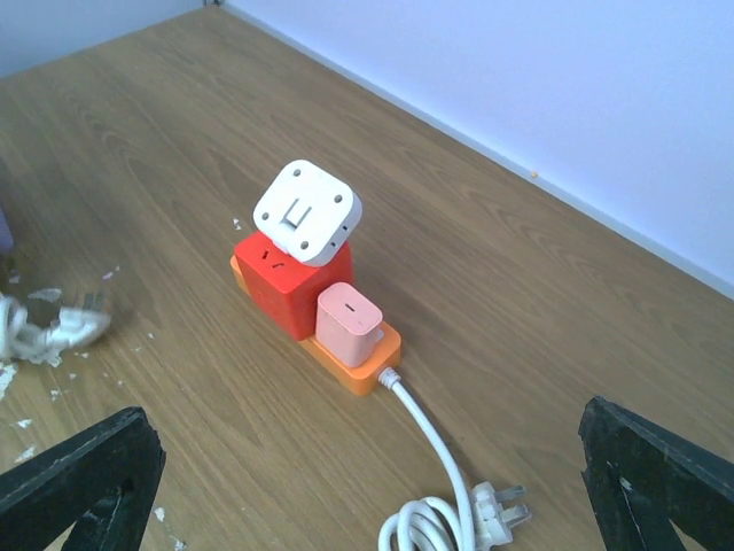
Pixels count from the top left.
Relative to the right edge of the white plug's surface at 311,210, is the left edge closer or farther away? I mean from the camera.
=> farther away
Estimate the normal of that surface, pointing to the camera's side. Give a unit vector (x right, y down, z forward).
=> (-0.37, -0.27, -0.89)
